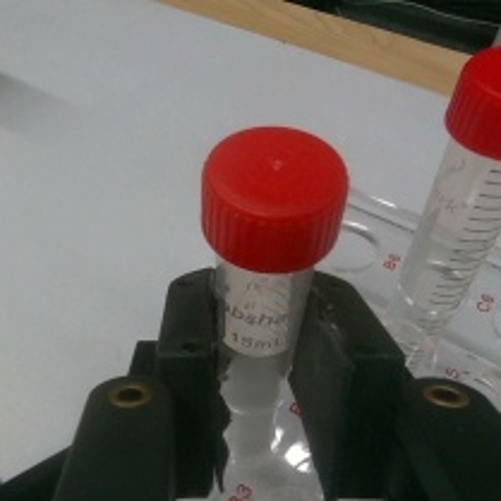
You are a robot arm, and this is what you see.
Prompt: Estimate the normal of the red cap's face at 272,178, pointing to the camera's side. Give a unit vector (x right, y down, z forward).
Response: [0.04, -0.63, -0.77]

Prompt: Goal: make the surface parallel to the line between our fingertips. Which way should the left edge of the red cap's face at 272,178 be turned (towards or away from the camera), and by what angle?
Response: Turn it towards the camera by 2°.

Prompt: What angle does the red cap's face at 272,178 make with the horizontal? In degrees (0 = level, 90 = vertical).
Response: 3°.

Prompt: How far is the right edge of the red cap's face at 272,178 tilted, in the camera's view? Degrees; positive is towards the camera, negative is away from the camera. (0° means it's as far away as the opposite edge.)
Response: -5

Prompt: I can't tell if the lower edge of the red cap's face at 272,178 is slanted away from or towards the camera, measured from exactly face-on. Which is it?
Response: Towards the camera.

